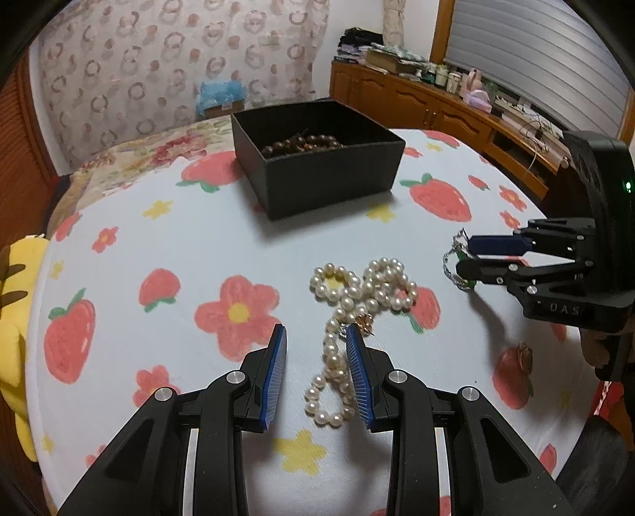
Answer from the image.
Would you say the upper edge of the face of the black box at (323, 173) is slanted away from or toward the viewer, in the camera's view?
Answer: Toward
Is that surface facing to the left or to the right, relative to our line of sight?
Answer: Right
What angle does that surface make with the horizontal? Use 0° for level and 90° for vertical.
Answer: 89°
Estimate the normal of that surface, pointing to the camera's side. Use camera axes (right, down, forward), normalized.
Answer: [0.45, 0.73, -0.51]
